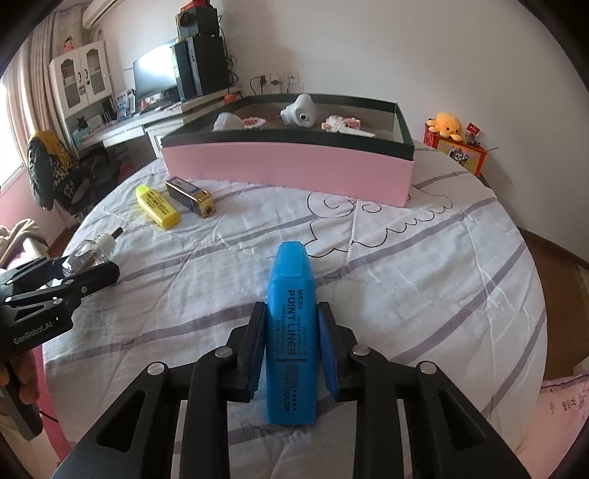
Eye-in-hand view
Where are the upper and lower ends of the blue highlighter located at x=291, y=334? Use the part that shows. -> x=290, y=241 and x=291, y=425
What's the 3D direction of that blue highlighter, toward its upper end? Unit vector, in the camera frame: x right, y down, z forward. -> x=-0.01, y=-0.82, z=0.57
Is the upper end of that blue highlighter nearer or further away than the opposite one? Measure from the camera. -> further away
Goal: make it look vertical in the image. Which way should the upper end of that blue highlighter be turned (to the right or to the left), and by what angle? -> 0 degrees
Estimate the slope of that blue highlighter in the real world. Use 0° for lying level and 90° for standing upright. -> 11 degrees
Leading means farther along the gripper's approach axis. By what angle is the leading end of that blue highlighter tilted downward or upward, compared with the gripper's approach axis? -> 43 degrees upward
